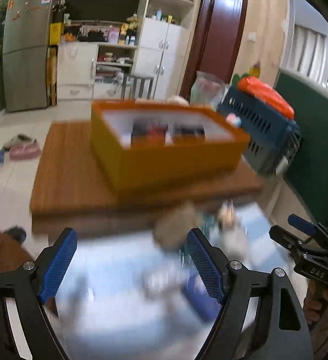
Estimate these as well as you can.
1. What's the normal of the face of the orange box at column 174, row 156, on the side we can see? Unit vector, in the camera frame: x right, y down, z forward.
x=0.50, y=0.70, z=-0.51
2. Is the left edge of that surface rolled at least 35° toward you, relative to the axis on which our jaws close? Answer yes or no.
no
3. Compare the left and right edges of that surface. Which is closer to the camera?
left
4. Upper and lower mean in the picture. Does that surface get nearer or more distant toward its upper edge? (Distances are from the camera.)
nearer
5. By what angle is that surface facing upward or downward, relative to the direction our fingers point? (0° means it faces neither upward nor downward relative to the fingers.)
36° down
